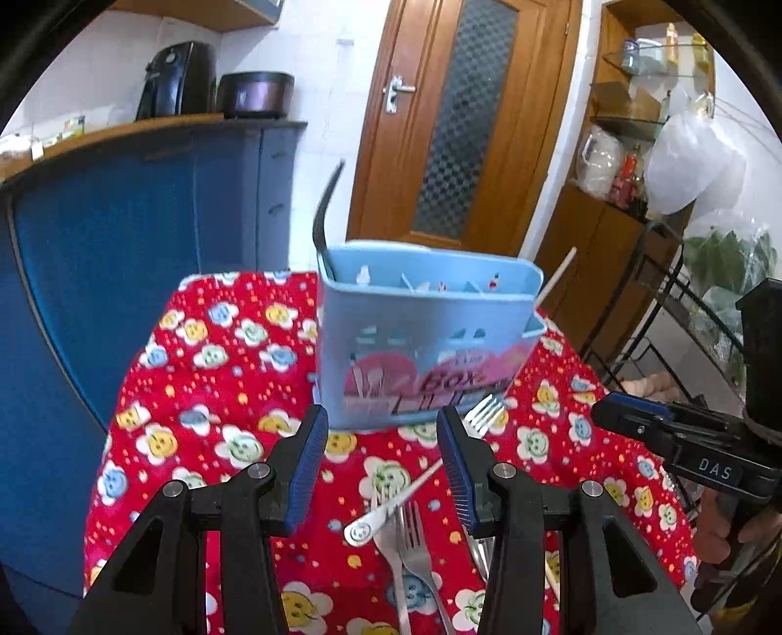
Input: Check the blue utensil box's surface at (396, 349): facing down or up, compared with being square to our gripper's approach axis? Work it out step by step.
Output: Normal (right, down, forward): x=0.17, y=0.58, z=-0.80
Fingers: x=-0.03, y=-0.21, z=0.98
Result: down
